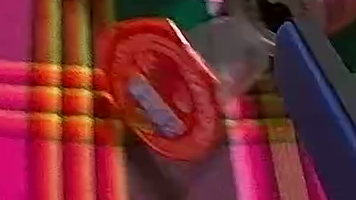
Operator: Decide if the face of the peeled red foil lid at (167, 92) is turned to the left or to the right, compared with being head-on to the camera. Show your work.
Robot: Normal (right, down, forward): x=-0.63, y=0.40, z=-0.66
Result: to the left
